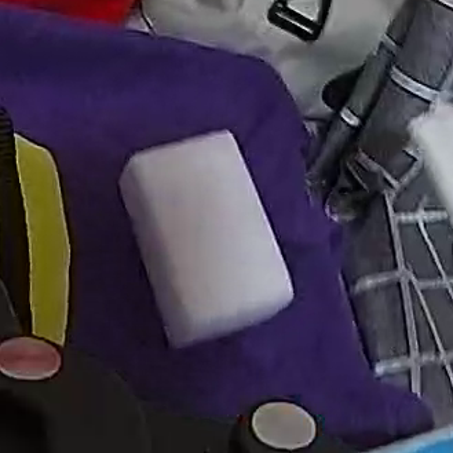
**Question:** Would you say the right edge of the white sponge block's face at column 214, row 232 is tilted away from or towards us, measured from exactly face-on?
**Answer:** away

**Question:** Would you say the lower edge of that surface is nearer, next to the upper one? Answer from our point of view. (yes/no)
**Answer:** yes

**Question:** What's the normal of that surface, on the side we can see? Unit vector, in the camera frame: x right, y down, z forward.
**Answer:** [0.34, -0.35, -0.87]

